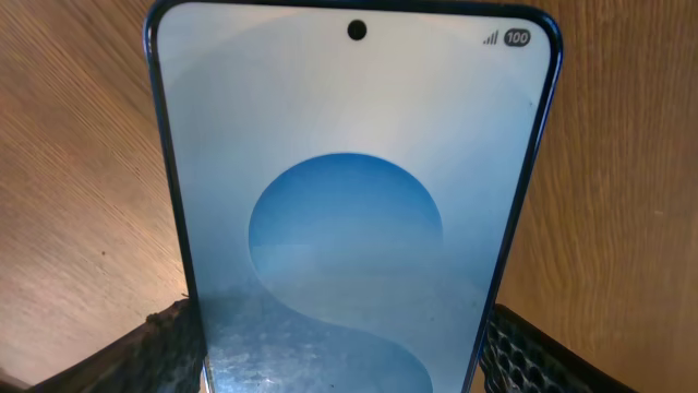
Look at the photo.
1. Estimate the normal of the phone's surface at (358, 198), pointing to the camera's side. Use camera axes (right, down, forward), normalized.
[0.00, 0.40, -0.92]
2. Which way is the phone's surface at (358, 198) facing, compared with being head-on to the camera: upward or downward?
downward
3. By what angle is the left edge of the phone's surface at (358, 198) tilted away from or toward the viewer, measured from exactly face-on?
toward the viewer by 1 degree
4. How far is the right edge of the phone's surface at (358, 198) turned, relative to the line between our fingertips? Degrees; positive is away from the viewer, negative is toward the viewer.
0
